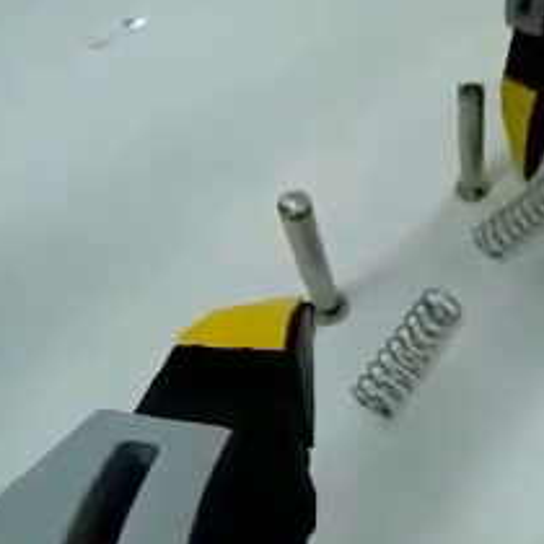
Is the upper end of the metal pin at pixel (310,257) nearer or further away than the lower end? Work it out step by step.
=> Ends: upper (289,192); lower (334,320)
Axis, lower to upper (right, down, forward): x=-0.26, y=-0.63, z=-0.73
Result: nearer
